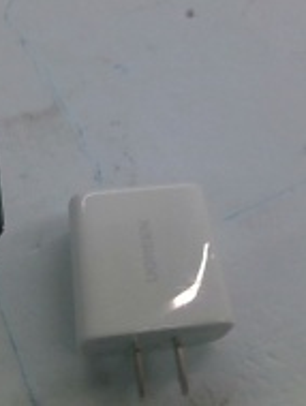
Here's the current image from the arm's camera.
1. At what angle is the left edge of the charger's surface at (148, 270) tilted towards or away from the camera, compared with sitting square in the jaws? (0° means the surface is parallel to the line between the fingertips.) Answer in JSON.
{"direction": "towards", "degrees": 2}
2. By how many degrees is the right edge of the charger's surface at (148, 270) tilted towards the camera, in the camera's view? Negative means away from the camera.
-4
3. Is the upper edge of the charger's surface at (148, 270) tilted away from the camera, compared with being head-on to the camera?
yes
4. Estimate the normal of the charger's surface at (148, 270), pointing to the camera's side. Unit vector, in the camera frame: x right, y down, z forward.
x=0.07, y=-0.52, z=-0.85
